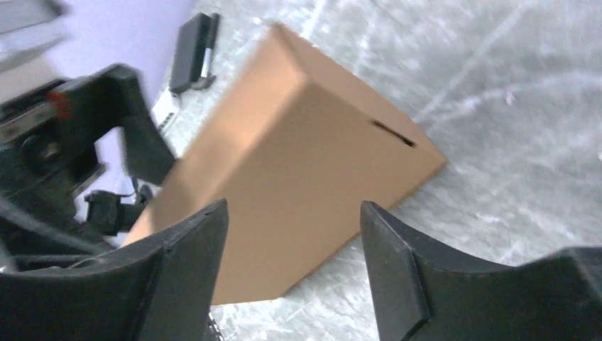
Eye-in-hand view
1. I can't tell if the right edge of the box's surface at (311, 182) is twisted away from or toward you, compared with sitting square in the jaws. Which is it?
away
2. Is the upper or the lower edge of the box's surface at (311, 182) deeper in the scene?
lower
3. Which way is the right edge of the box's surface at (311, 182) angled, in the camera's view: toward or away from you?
away
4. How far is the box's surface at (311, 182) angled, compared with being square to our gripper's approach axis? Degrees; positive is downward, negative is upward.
2
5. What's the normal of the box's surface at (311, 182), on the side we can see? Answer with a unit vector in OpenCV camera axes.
x=0.36, y=0.73, z=-0.58
